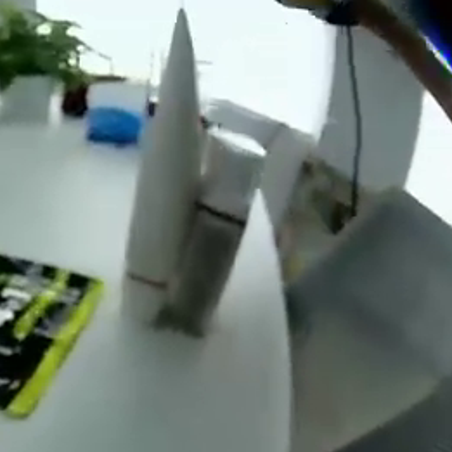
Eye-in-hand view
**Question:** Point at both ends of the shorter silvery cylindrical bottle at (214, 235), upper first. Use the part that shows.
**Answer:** (241, 135) and (178, 336)

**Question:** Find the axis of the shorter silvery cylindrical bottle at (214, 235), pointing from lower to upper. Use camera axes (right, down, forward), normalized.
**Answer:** [0.35, -0.90, -0.26]

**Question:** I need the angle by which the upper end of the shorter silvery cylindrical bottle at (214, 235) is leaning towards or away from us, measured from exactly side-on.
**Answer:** Towards by 19 degrees

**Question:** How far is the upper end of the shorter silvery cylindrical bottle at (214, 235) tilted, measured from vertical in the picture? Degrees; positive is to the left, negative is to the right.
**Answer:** -17

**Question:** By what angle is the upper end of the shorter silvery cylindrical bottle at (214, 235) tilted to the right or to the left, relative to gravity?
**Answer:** Right by 1 degree

